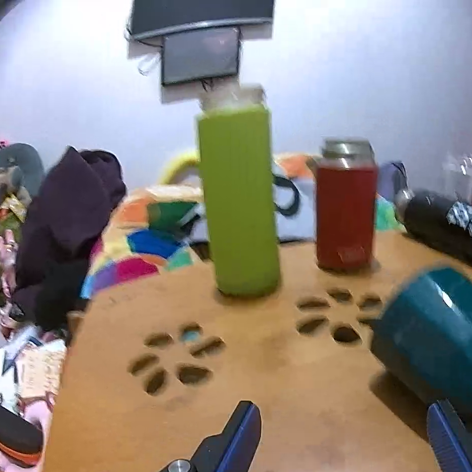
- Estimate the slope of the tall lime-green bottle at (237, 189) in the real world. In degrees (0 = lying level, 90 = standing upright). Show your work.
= Ends: upper (231, 83); lower (251, 296)
Axis, lower to upper (right, down, forward): [-0.15, -0.93, -0.33]
Up: [-0.14, -0.93, -0.35]
Result: 89 deg
